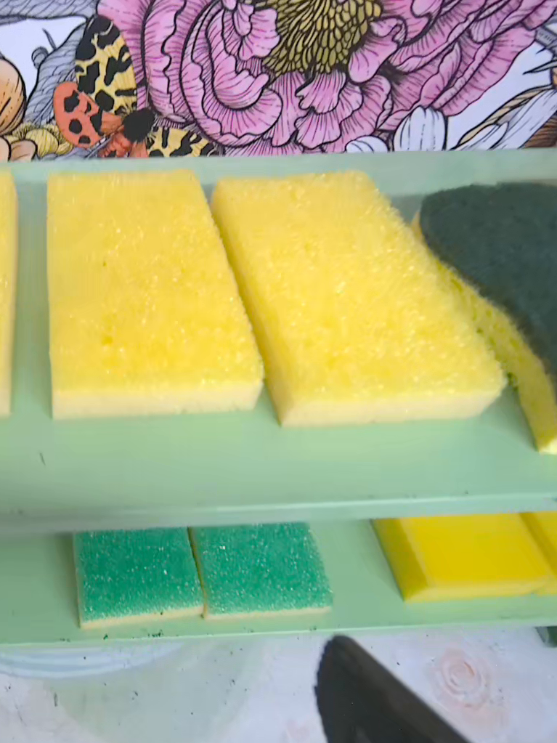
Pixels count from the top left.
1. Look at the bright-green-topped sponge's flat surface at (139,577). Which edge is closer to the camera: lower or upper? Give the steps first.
Normal (right, down, forward): [0.29, -0.59, -0.75]
Result: the lower edge
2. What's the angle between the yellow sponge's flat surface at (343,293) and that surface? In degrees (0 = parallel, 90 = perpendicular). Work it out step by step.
Normal (right, down, forward): [0.28, -0.63, -0.72]
Other normal: [0.29, -0.59, -0.75]
Result: 3 deg
